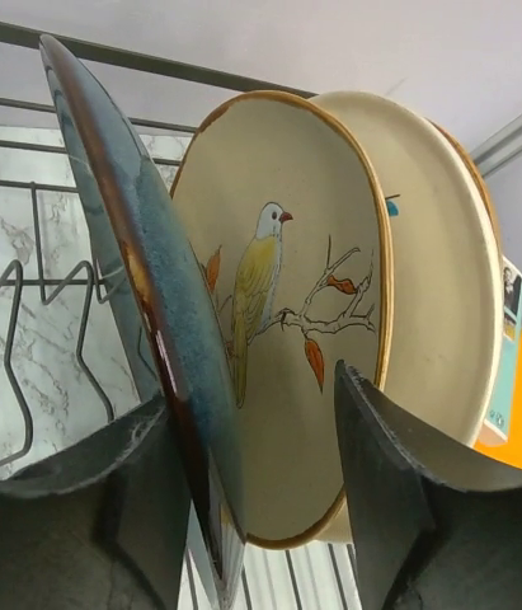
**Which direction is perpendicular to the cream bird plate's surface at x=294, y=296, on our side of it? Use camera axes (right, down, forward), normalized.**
x=-0.83, y=-0.01, z=-0.56

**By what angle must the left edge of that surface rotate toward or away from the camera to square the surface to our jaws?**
Turn it 55 deg toward the camera

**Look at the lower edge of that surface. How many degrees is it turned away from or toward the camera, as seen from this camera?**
2 deg toward

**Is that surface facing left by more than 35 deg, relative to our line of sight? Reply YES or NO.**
YES

